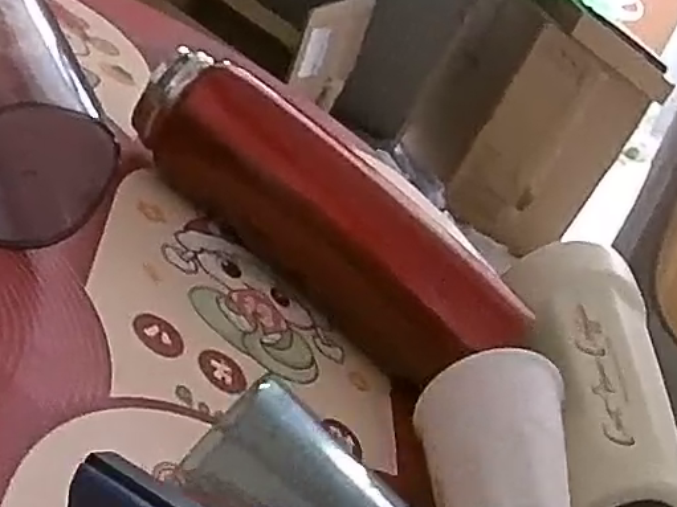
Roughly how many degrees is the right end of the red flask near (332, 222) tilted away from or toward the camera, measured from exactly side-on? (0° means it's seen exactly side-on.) toward the camera by 5°
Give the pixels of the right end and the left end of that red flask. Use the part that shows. (497, 378) and (154, 75)
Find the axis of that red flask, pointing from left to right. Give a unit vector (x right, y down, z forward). (0.77, 0.64, -0.05)
